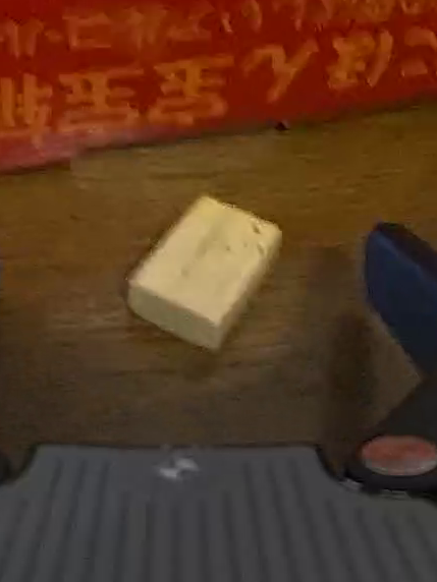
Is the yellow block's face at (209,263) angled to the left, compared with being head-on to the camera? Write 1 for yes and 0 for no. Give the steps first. Normal (right, down, forward): (0.13, -0.56, -0.82)
Result: 0
